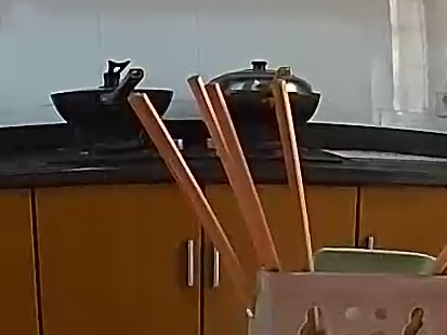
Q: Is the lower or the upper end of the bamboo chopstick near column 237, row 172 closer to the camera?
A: Upper.
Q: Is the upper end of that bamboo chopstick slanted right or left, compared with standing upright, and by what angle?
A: 20° left.
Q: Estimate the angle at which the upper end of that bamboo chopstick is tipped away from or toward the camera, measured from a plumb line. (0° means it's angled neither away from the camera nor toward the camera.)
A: 24° toward.
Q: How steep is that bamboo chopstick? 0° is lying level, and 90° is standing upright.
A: 60°.
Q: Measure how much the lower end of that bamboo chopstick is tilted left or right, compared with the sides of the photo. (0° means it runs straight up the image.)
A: 20° right.
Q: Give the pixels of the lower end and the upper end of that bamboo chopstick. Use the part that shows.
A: column 272, row 271 and column 198, row 73
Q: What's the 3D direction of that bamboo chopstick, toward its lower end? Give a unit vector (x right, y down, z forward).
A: (0.31, 0.85, 0.43)
